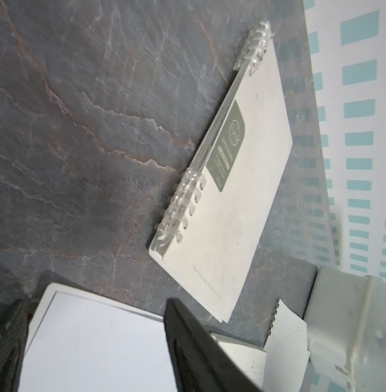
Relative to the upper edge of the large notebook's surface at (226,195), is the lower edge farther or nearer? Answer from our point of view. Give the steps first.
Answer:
Normal (right, down, forward): [0.88, 0.13, -0.46]
Result: farther
